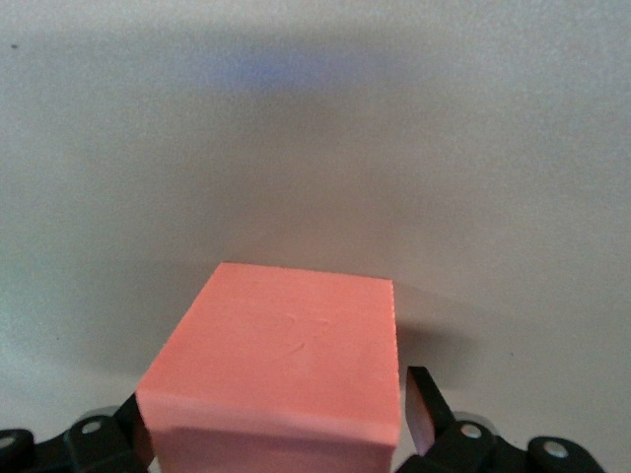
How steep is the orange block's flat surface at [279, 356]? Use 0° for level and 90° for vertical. 89 degrees
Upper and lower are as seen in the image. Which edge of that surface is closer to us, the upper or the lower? lower
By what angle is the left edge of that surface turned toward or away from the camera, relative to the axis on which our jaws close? toward by 3 degrees
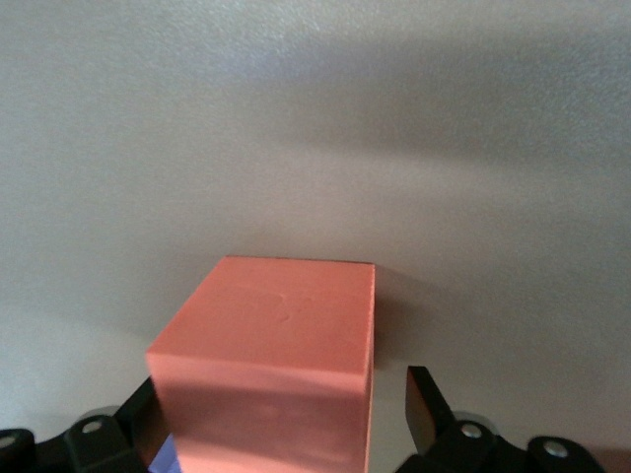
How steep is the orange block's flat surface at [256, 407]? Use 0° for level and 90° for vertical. 1 degree
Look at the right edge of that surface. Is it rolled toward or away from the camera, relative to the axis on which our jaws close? toward
